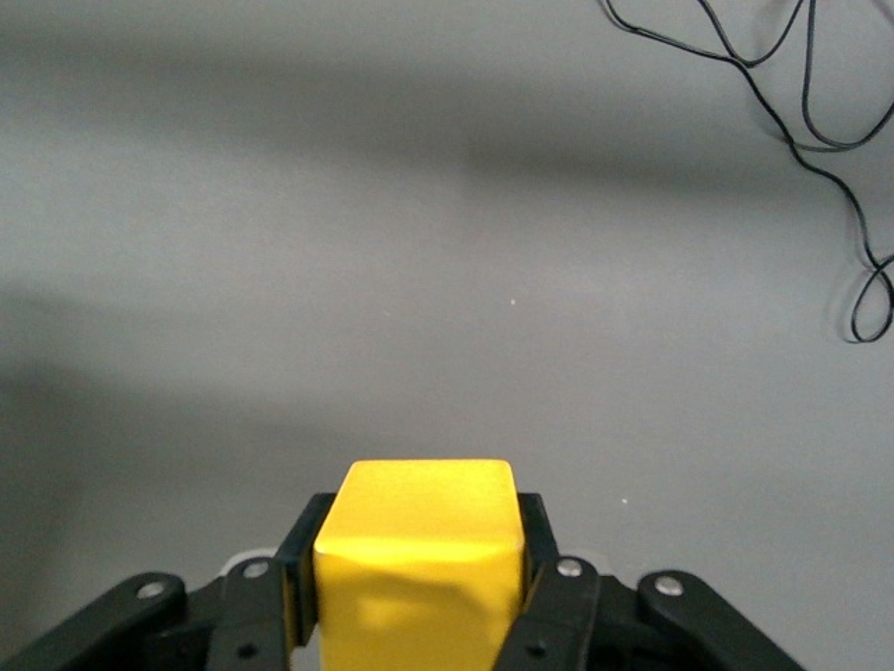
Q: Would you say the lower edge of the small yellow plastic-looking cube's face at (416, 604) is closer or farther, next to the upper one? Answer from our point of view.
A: farther
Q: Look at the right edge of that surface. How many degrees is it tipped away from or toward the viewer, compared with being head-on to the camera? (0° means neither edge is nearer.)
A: toward by 4°
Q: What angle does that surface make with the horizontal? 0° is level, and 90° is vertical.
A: 7°
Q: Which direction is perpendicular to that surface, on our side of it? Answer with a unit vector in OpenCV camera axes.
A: x=-0.01, y=0.19, z=-0.98
